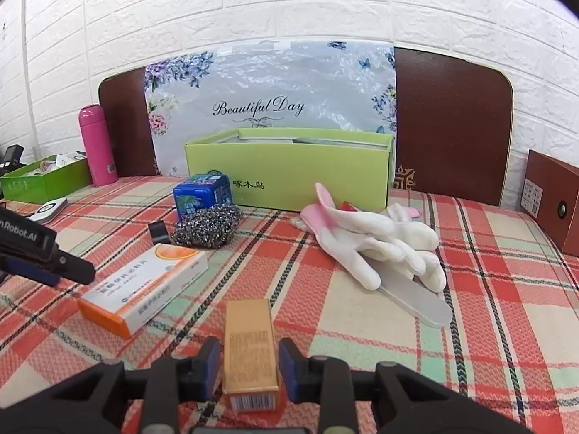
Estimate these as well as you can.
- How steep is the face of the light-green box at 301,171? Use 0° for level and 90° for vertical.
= 88 degrees.
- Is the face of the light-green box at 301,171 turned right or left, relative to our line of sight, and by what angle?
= Left by 19 degrees.
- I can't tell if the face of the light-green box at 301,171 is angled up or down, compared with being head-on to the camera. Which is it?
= Down.
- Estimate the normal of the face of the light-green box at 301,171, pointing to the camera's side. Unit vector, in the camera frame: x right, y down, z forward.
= [-0.34, 0.41, -0.85]
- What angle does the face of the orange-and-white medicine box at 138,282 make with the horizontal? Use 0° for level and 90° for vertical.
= 1 degree.
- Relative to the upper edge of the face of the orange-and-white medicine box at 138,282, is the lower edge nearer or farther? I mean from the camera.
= Nearer.
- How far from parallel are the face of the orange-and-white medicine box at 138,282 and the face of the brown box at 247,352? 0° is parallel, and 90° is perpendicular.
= 1 degree.
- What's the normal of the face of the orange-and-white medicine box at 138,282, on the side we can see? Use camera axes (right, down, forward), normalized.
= [-0.02, -0.92, -0.40]
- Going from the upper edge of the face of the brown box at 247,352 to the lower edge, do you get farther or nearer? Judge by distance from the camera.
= Nearer.
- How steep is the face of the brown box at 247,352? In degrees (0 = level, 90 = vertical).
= 3 degrees.
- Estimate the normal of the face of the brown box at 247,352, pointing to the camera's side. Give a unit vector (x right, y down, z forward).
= [-0.03, -0.93, -0.38]
